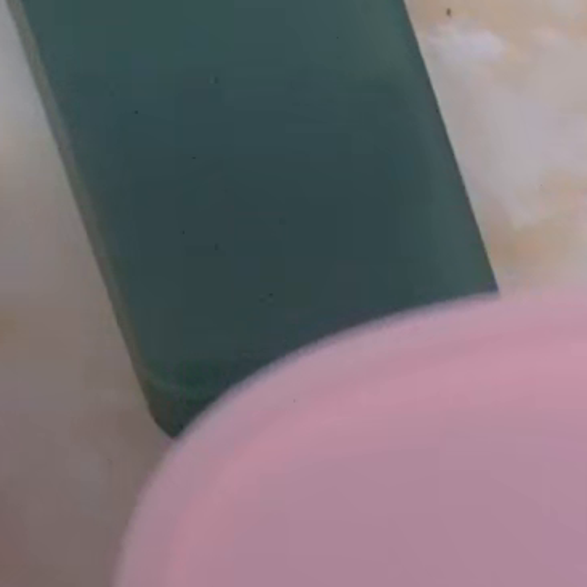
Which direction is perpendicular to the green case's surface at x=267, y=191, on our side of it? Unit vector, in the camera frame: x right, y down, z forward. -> x=0.08, y=-0.51, z=-0.86
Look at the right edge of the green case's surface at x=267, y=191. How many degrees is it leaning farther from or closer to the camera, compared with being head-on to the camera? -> 5° farther from the camera
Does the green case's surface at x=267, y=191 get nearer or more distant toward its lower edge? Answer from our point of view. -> nearer
